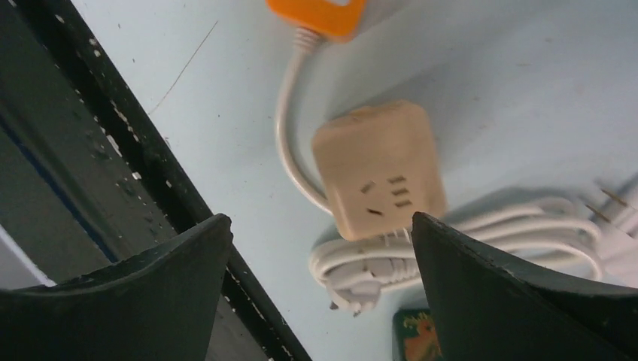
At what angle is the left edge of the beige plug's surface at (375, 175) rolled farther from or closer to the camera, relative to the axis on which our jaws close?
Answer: Farther by 6 degrees.
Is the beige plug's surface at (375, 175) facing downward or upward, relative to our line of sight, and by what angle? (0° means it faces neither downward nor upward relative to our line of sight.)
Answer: Down by 14 degrees.
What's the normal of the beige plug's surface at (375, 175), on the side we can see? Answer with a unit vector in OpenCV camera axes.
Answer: (-0.11, 0.26, -0.96)
